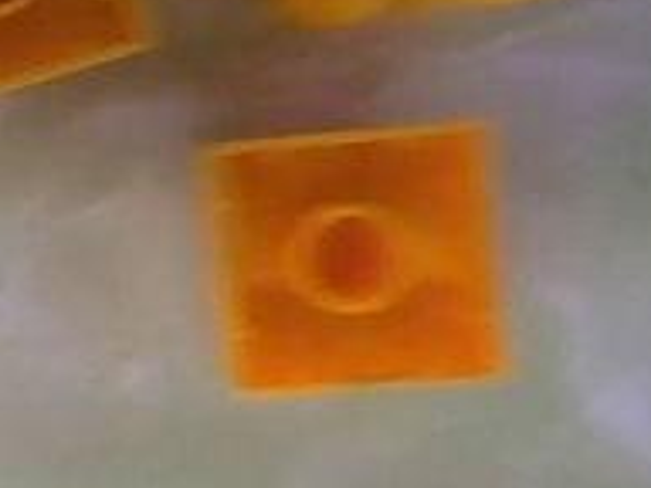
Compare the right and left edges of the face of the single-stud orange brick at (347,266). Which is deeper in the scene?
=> the right edge
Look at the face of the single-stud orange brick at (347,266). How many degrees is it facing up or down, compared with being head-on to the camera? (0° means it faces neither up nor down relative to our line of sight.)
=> down by 4°
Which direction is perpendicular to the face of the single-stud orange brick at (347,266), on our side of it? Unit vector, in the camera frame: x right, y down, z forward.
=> x=0.30, y=0.05, z=-0.95
